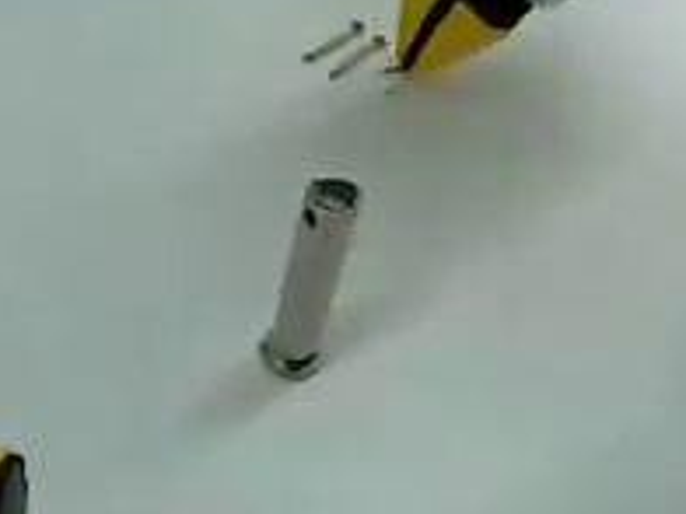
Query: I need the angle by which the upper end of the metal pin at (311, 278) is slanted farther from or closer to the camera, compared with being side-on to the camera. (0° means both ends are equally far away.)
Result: Closer by 48°.
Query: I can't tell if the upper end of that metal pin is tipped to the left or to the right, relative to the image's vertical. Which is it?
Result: Right.
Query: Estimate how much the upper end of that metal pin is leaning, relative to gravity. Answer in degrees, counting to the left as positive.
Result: 1
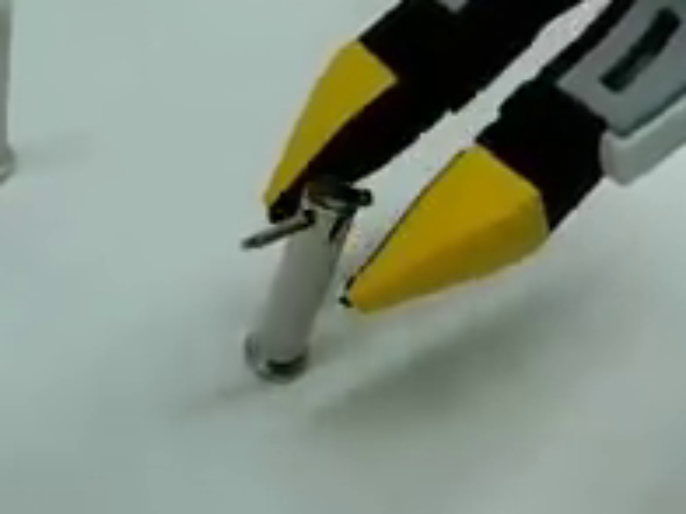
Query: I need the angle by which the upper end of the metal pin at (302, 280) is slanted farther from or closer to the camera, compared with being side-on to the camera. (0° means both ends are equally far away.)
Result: Closer by 46°.
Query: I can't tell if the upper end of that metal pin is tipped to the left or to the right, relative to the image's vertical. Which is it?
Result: Right.
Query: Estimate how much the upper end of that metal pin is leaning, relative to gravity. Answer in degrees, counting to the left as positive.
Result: 0
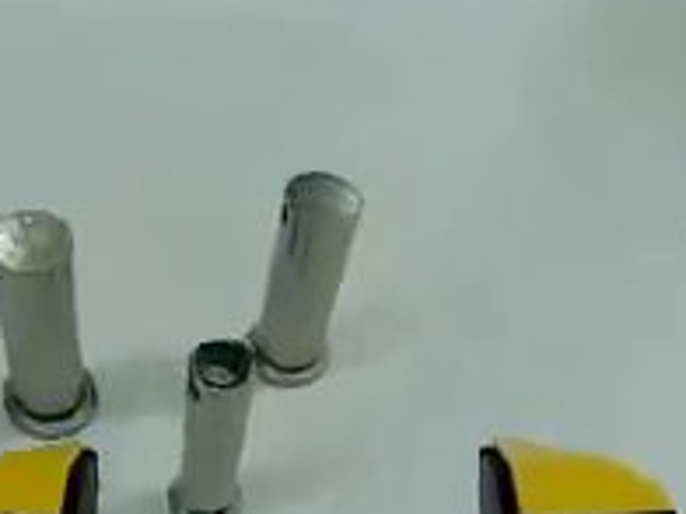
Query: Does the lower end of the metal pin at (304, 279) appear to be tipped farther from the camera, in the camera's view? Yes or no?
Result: Yes.
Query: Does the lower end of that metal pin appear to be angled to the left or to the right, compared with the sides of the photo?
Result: Left.
